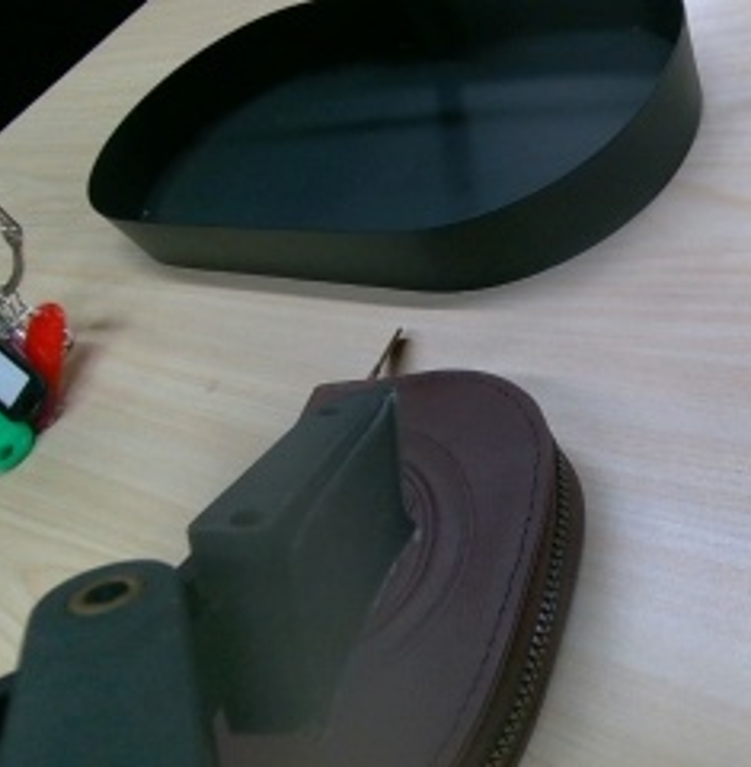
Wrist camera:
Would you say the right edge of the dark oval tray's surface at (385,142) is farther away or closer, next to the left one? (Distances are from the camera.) Closer
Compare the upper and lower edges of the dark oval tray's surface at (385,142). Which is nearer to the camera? The lower edge
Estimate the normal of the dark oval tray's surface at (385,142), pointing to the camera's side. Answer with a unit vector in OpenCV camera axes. [-0.55, -0.53, -0.65]
